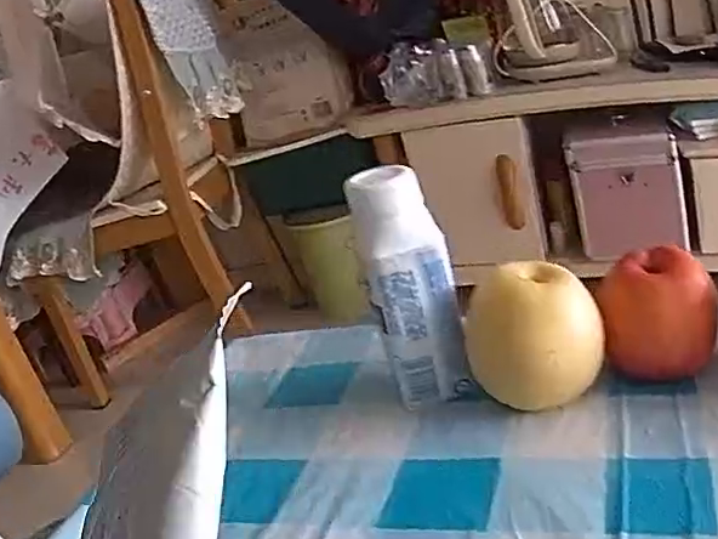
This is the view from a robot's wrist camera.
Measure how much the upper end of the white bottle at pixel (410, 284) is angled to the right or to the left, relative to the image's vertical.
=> left by 14 degrees
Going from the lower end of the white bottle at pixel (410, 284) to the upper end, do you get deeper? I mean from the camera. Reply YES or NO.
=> NO
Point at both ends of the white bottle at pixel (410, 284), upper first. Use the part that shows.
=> (377, 167) and (437, 403)
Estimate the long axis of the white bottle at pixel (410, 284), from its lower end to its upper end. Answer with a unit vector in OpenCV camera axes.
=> (-0.25, -0.92, -0.28)
